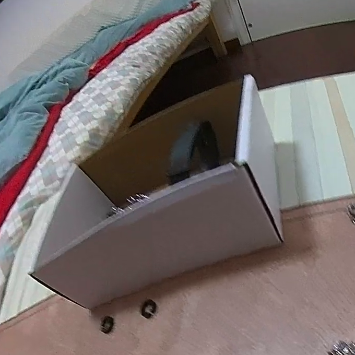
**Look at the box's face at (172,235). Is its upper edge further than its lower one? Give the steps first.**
Normal (right, down, forward): [-0.11, 0.64, -0.76]
Result: No

